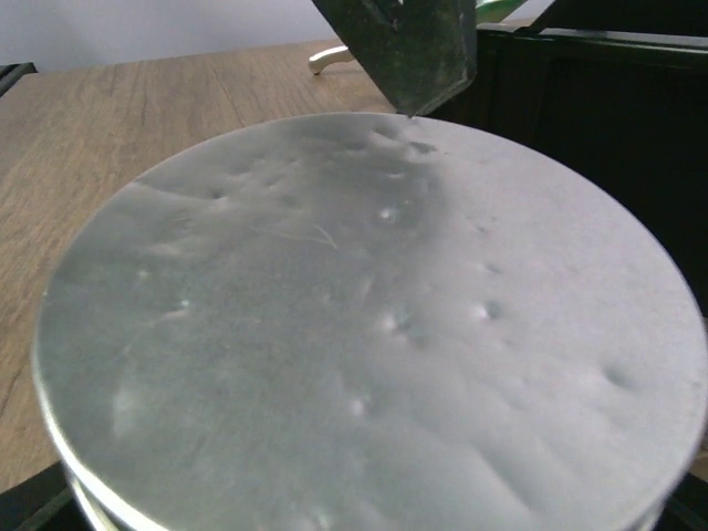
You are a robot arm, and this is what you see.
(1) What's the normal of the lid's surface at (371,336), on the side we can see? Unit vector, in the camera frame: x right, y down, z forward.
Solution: (0.01, -0.74, -0.67)
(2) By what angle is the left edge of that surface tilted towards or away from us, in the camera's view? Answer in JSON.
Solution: {"direction": "towards", "degrees": 3}
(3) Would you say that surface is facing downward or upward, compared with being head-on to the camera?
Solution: Up
